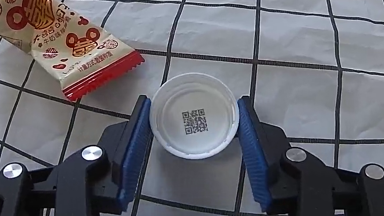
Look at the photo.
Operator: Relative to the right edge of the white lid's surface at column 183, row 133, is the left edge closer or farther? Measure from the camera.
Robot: farther
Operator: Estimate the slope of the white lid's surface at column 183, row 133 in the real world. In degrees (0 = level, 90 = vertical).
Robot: 14°
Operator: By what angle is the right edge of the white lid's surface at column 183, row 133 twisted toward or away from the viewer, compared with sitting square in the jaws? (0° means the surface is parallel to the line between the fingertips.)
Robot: 6° toward the viewer
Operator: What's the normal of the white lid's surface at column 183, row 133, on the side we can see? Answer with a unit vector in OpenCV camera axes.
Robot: x=-0.11, y=-0.07, z=-0.99
